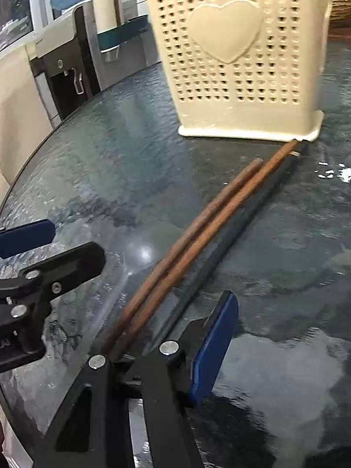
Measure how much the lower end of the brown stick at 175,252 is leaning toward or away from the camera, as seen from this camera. 14 degrees toward
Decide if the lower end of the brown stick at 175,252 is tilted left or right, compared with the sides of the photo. left
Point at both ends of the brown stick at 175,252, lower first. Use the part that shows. 101,353 and 260,158
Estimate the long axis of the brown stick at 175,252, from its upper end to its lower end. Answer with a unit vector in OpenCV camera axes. [-0.65, 0.71, -0.25]
